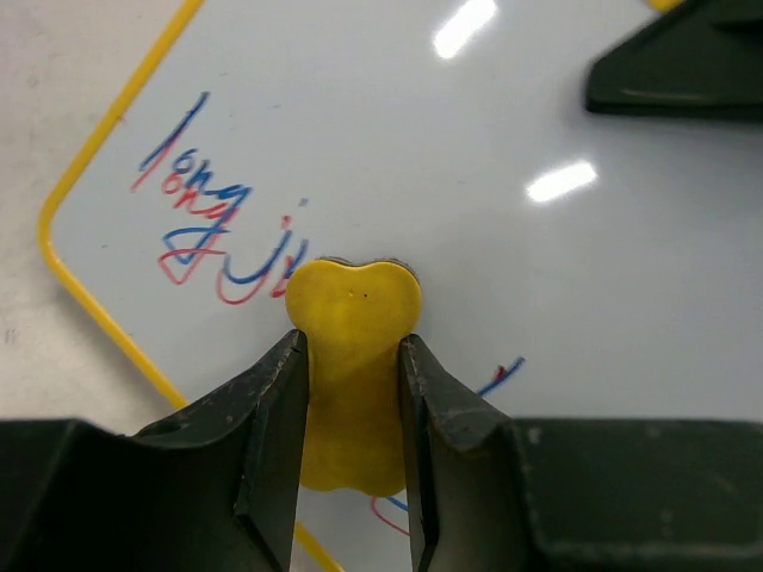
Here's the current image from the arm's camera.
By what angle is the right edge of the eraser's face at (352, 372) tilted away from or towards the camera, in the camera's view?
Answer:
7° towards the camera
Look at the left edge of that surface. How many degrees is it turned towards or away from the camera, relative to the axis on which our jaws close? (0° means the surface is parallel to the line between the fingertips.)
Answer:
4° away from the camera
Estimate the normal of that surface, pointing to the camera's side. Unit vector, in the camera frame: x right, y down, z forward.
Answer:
(-0.05, 0.06, -1.00)
